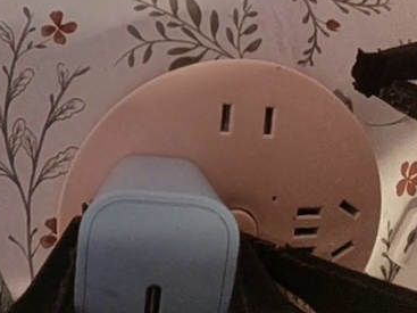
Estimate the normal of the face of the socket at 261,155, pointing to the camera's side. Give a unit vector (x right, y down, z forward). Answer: [0.17, 0.13, -0.98]
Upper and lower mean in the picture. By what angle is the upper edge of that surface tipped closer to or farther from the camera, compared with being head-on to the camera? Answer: closer by 8°
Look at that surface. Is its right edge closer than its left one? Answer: no
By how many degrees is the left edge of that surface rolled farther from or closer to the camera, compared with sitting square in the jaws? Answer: closer by 2°
